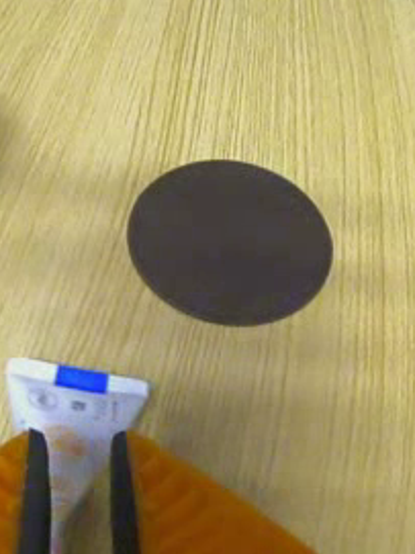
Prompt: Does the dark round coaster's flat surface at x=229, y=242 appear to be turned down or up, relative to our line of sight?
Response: Up.

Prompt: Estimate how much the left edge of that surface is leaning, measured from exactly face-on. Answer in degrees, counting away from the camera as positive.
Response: -12

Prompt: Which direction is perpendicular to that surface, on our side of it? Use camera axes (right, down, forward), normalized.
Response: x=0.16, y=-0.46, z=-0.87

